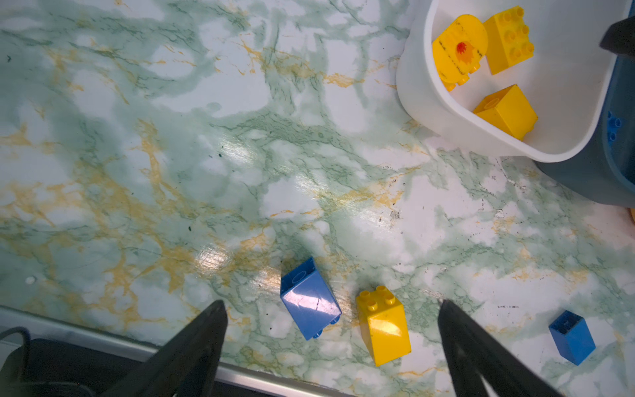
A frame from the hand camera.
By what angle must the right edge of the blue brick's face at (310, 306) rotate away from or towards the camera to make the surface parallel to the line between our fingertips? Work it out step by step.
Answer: Normal (right, down, forward): (0.14, 0.04, -0.99)
Line between the fingertips: (1.00, 0.00, -0.05)
Result: turn it towards the camera by 11°
